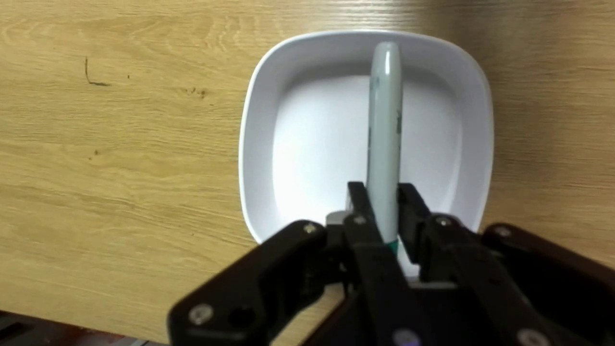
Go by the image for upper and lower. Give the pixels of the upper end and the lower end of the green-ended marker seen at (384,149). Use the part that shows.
(387,41) and (383,252)
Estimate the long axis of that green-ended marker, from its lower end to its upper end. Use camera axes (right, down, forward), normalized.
x=0.02, y=-1.00, z=-0.01
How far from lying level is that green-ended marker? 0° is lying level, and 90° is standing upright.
7°
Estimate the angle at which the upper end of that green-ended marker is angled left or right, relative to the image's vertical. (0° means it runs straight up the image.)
1° right
